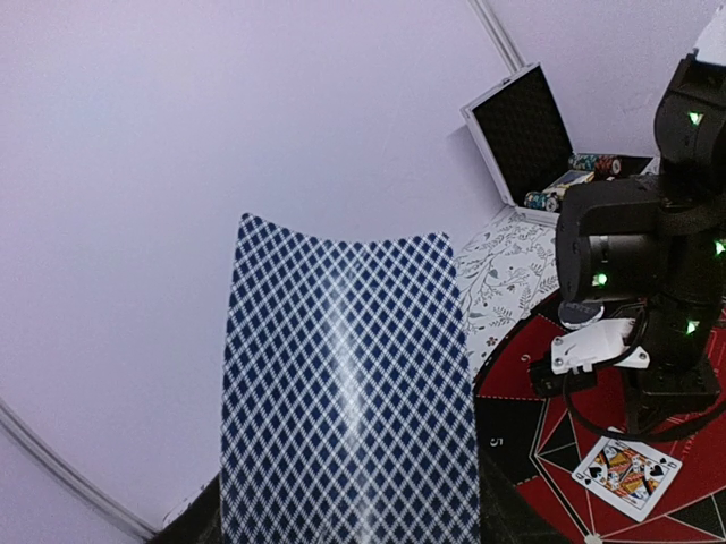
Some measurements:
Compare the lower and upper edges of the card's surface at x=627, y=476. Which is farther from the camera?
The upper edge
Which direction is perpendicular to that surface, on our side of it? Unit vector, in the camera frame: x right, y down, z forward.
x=-0.54, y=-0.75, z=-0.37
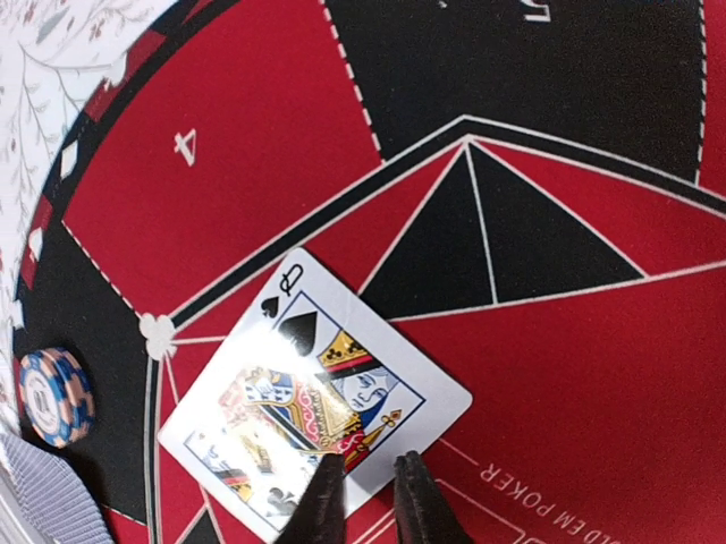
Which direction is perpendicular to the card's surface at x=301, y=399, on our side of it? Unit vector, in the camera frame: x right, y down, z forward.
x=-0.23, y=0.02, z=-0.97
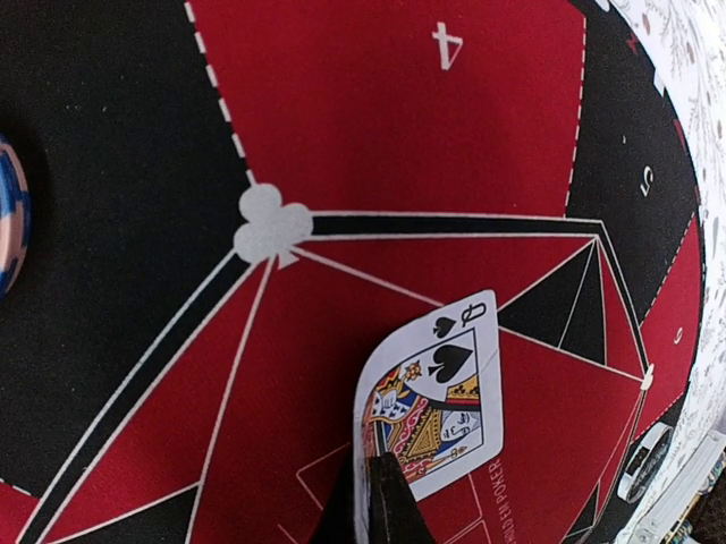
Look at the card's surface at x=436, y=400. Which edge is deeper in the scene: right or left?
The right edge
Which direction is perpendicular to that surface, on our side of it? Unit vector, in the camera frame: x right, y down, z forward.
x=0.41, y=0.16, z=-0.90
